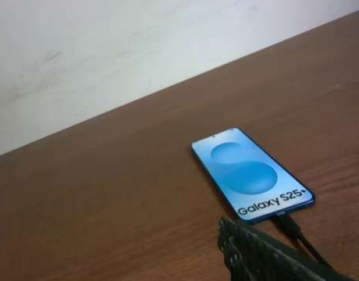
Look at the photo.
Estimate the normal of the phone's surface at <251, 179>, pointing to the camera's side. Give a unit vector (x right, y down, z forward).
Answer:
x=-0.25, y=-0.79, z=-0.56
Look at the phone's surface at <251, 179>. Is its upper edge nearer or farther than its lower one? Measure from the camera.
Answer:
Farther
